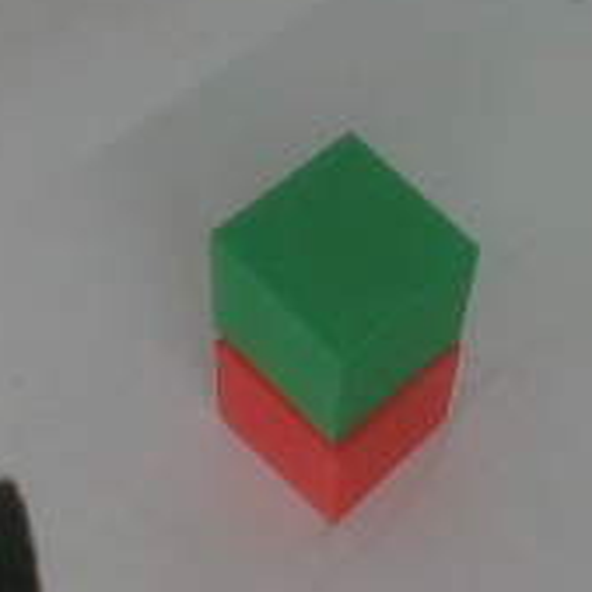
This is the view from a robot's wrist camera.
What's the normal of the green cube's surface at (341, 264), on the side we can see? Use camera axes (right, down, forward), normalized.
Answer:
x=0.05, y=-0.31, z=-0.95
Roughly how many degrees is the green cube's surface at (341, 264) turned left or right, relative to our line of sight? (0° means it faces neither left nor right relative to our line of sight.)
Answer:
Right by 5 deg.
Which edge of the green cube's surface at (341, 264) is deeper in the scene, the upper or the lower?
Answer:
The upper edge.
